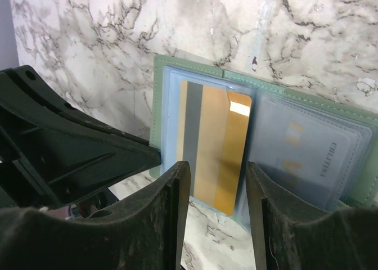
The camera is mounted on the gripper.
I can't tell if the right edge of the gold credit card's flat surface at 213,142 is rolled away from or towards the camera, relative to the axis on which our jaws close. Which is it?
towards
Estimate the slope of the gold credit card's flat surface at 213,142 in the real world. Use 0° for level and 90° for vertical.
5 deg
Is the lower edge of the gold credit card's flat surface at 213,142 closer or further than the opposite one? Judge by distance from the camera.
further
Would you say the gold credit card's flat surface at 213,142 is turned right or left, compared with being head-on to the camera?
left
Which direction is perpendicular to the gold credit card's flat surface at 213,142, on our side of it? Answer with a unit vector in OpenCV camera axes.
[-0.67, 0.22, -0.71]
